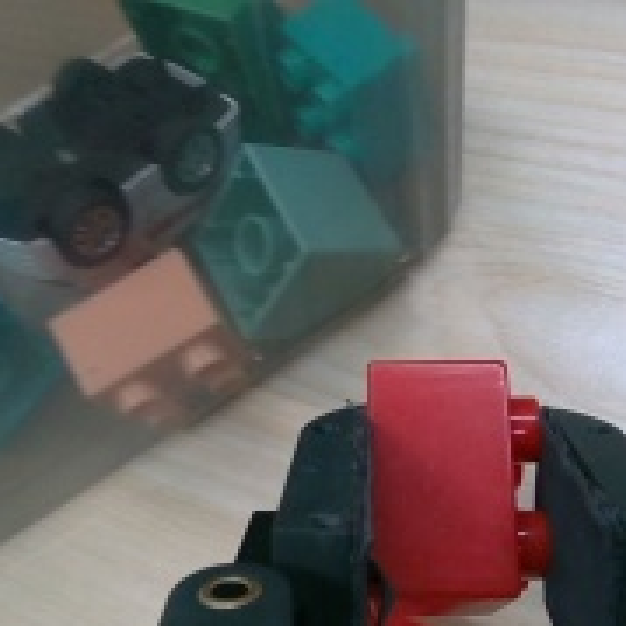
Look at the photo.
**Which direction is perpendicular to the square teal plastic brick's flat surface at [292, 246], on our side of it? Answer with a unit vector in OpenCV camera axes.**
(0.51, 0.71, -0.48)

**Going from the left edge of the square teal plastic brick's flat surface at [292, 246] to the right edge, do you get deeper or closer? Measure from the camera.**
deeper

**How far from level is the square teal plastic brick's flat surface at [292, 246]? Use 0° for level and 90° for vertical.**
86 degrees

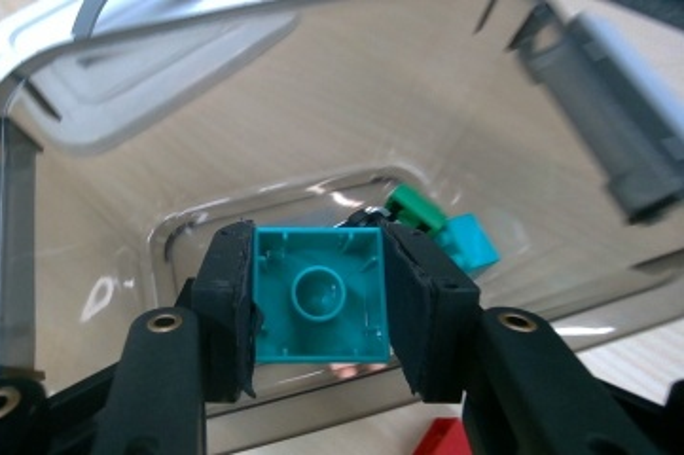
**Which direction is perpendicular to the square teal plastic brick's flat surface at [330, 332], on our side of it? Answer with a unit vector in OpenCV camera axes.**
(0.11, -0.29, -0.95)

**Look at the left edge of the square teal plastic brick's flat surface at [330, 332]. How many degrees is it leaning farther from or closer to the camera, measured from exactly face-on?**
5 degrees closer to the camera

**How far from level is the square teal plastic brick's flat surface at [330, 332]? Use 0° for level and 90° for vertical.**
8 degrees

